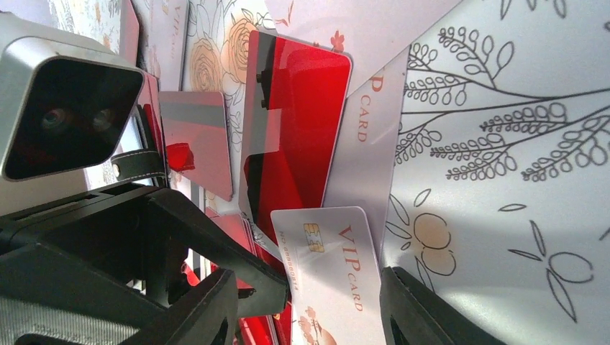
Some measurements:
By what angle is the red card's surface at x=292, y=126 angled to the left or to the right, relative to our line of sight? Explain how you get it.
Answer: Normal (right, down, forward): x=-0.74, y=0.19, z=-0.64
Result: left by 51°
